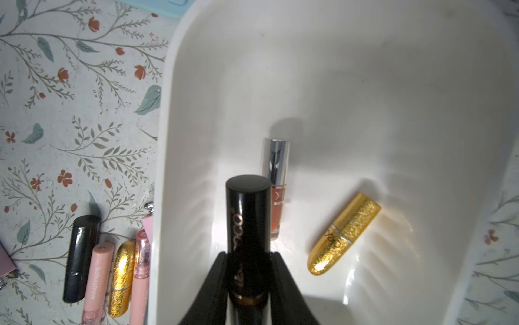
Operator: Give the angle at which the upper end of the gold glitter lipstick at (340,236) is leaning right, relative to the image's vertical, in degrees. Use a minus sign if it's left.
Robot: 39
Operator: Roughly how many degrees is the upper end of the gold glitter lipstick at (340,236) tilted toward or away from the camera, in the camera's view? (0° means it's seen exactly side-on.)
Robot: 11° toward
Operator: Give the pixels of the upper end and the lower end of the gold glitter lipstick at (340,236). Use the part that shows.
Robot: (370,198) and (311,273)
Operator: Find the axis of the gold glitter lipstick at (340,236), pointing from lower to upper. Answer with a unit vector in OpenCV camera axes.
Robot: x=0.57, y=-0.81, z=-0.16
